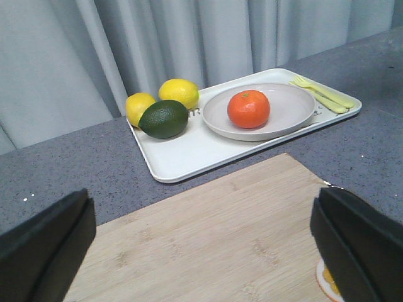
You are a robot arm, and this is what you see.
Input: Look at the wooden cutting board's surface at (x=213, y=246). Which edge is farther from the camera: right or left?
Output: Left.
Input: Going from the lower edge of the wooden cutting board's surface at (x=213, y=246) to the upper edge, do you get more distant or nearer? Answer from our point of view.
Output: More distant.
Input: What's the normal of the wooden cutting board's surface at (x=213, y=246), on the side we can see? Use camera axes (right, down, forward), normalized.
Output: x=-0.14, y=-0.81, z=-0.57
